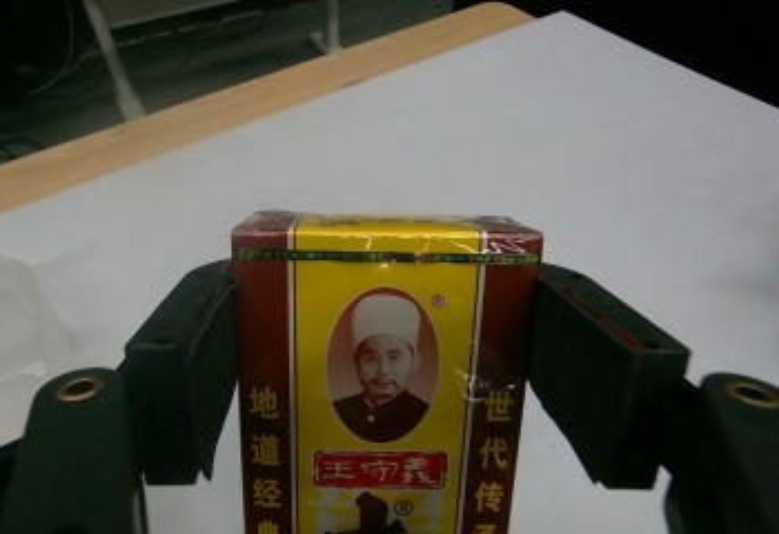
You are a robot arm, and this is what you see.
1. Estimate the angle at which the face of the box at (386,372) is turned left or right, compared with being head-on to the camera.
5° right.
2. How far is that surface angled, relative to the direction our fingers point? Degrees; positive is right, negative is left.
-1
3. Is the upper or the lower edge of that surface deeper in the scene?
Lower.
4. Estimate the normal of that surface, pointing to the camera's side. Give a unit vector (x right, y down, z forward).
x=0.09, y=0.19, z=-0.98
